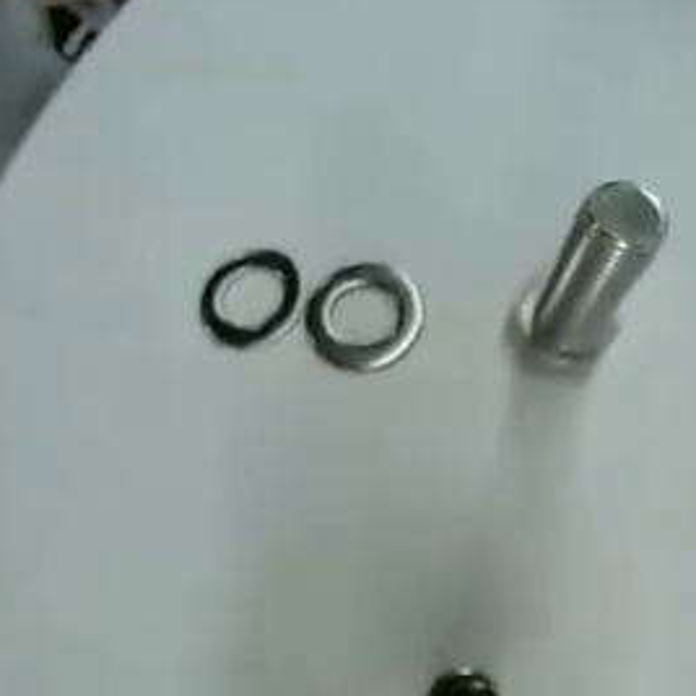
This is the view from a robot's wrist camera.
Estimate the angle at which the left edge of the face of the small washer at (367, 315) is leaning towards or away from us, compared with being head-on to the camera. away by 6 deg
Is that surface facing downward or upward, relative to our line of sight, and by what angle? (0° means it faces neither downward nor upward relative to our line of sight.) up by 26 deg
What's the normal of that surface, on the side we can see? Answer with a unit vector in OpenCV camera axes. [-0.13, -0.39, -0.91]
